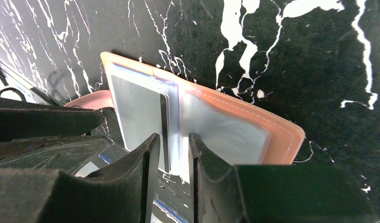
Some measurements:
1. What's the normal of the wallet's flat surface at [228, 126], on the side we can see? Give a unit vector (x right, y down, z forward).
(-0.60, 0.39, -0.70)
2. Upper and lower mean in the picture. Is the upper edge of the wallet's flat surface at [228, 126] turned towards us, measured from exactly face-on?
yes
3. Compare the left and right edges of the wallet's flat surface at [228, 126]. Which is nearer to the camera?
the right edge
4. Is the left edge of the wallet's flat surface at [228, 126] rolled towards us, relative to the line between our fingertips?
no
